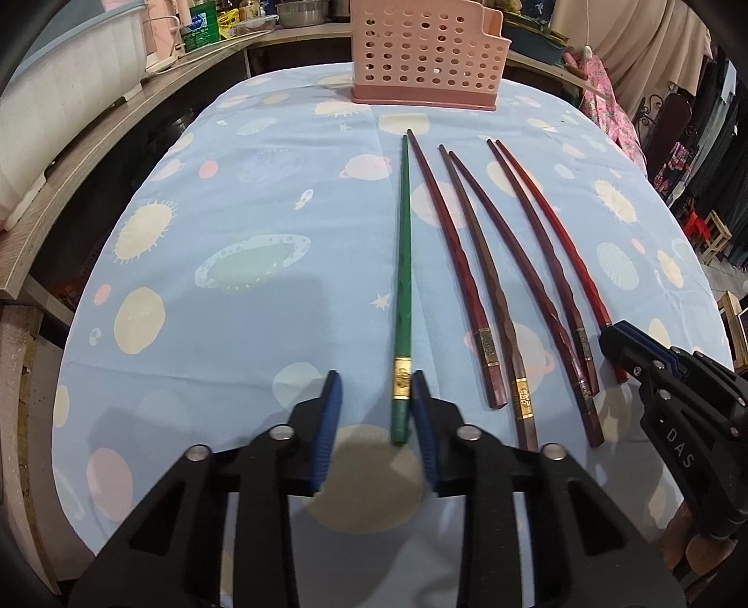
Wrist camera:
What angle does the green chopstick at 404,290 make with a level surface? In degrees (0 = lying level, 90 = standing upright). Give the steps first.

Ends: upper 404,135; lower 398,445
Axis, lower to upper (right, down, forward): [0.07, -0.87, 0.48]
Up: [0.02, -0.47, -0.88]
Result: 1 degree

